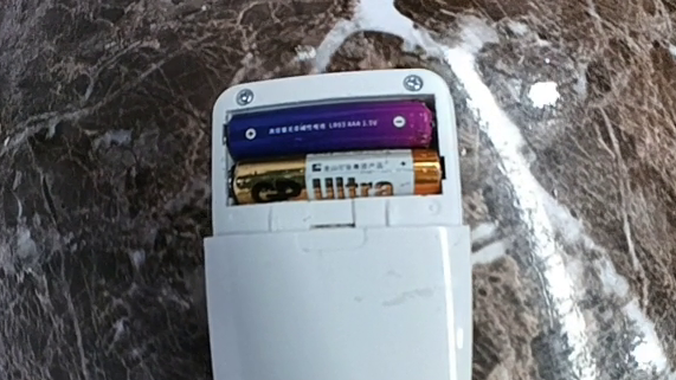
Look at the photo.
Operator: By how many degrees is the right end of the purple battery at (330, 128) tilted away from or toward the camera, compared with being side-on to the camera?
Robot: 6 degrees toward the camera
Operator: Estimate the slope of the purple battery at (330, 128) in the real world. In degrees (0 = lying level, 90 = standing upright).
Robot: 2 degrees
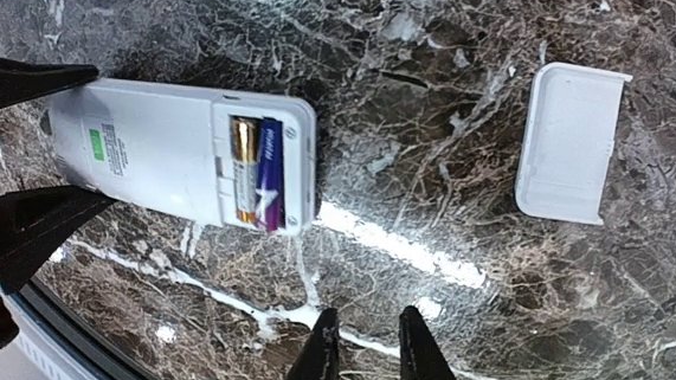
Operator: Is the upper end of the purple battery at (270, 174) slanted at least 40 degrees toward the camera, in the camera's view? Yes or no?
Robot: no
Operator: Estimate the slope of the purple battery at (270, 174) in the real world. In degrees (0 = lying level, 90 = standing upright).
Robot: 7 degrees
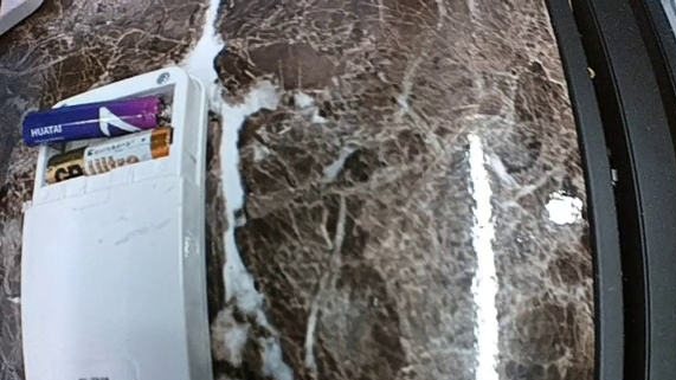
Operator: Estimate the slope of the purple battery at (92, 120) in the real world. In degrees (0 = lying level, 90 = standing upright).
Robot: 11 degrees
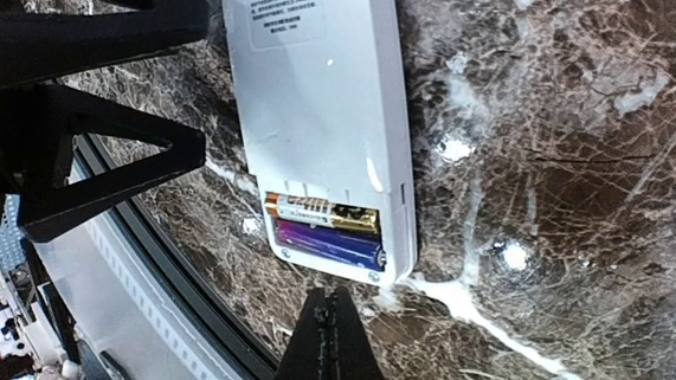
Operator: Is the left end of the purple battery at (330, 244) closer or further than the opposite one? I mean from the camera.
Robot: further
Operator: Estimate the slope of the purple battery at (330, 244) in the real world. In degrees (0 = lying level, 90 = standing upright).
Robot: 1 degree
